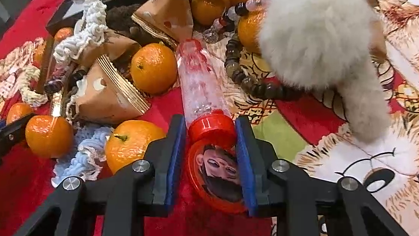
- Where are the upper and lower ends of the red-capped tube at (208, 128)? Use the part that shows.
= (191, 39) and (226, 215)
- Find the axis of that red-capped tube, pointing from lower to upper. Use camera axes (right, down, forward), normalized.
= x=-0.15, y=-0.72, z=0.68
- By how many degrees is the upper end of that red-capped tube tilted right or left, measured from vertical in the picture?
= left by 11 degrees
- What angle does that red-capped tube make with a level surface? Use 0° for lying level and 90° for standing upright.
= 13 degrees
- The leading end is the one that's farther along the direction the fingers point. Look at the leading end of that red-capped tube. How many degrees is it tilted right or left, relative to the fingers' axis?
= left by 9 degrees
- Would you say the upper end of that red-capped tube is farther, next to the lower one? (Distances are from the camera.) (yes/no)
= yes
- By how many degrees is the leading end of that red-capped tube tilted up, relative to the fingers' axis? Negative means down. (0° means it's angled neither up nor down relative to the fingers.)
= 18
